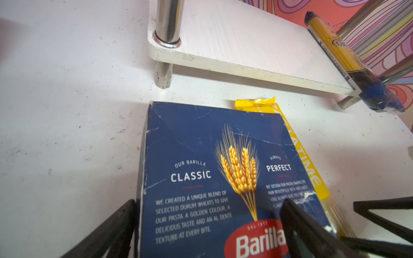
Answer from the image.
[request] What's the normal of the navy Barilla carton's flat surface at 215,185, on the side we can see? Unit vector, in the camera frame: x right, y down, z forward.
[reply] [0.31, -0.52, -0.79]
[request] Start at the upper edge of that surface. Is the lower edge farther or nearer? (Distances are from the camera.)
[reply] Nearer.
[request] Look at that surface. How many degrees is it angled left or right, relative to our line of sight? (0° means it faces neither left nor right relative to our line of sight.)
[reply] 22° right.
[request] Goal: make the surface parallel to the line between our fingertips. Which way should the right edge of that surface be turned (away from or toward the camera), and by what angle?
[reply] Turn it 18° toward the camera.
